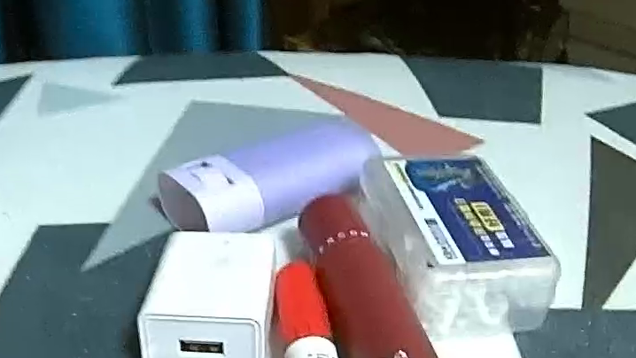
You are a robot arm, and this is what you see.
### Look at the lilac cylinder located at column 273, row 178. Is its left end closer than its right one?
yes

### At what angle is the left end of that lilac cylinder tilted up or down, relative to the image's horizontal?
down by 20°

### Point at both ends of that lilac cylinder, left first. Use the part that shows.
column 165, row 218 and column 382, row 139

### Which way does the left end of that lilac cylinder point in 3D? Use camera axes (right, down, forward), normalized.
(-0.77, 0.30, -0.56)

